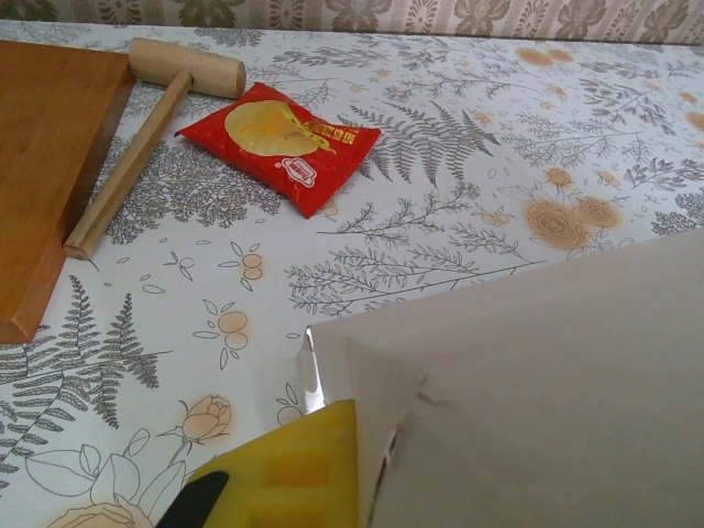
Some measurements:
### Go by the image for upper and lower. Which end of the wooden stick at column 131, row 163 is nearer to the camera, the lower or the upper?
The lower end

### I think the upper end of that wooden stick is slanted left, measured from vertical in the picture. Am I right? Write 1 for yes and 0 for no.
0

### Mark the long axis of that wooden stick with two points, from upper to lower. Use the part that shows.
column 188, row 73 and column 72, row 257

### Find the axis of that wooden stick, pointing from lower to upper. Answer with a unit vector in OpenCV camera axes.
[0.10, -0.79, 0.61]

